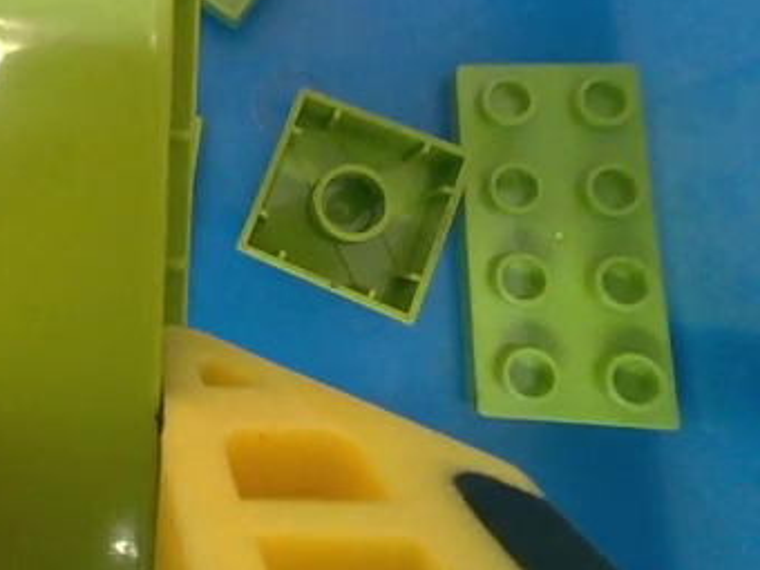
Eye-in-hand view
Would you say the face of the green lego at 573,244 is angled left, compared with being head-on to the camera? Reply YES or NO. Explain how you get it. Normal (right, down, forward): (0.15, 0.03, -0.99)
Result: NO
